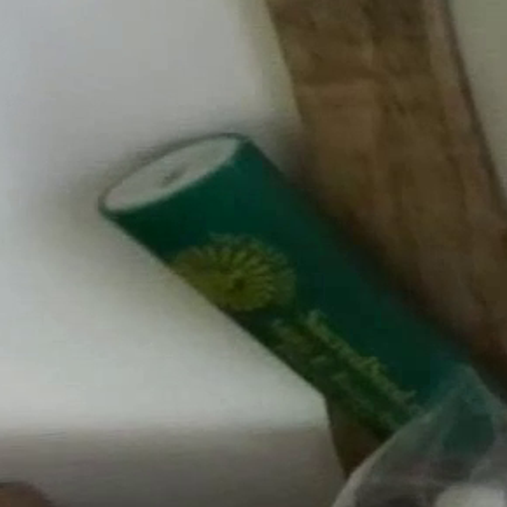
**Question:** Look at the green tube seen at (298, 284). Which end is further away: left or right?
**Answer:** Right

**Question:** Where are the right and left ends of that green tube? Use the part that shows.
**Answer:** (426, 411) and (163, 149)

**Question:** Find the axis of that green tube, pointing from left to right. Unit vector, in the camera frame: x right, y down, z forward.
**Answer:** [0.59, 0.69, 0.42]

